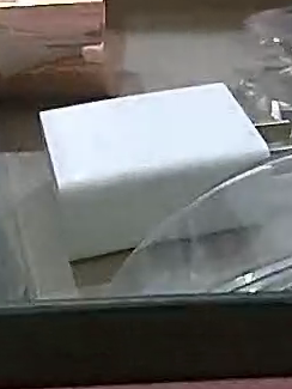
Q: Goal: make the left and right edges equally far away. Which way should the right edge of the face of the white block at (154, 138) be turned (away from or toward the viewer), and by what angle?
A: Turn it away from the viewer by 1 degree
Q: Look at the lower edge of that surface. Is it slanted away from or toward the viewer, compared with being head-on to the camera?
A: Toward
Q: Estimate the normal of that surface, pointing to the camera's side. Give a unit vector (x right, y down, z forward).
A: (-0.02, -0.78, -0.63)
